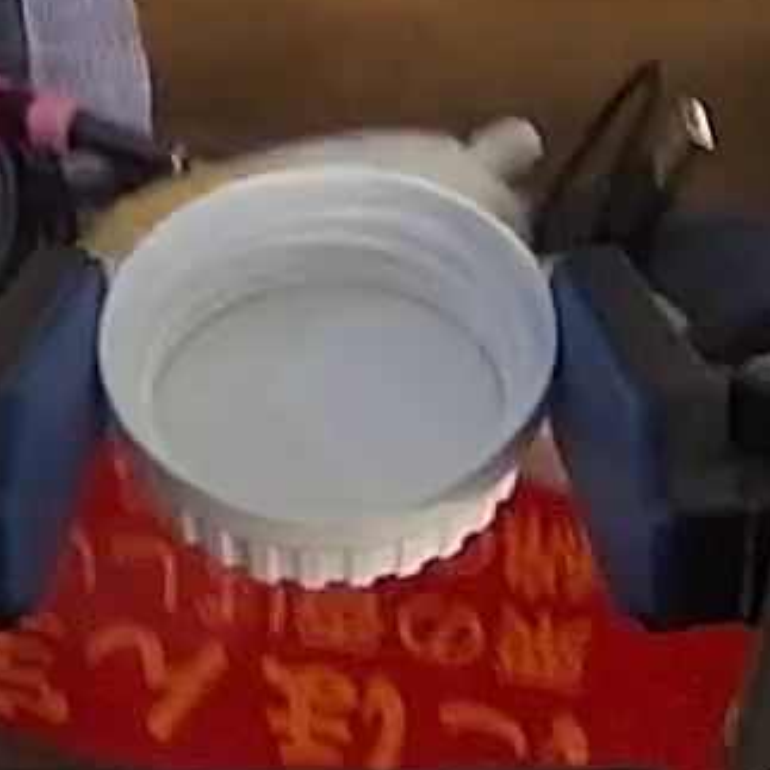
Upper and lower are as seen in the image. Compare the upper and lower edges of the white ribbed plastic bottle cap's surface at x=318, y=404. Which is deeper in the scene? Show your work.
Normal (right, down, forward): [-0.01, -0.65, -0.76]
Result: upper
